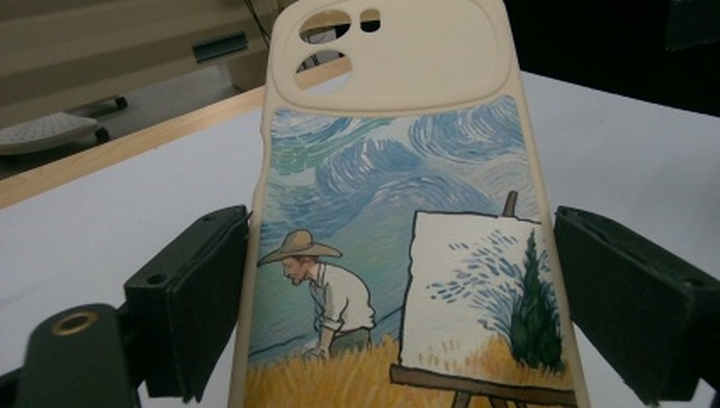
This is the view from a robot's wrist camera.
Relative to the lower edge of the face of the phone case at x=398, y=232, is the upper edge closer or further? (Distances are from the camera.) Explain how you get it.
Normal (right, down, forward): x=-0.06, y=-0.39, z=-0.92
Result: further
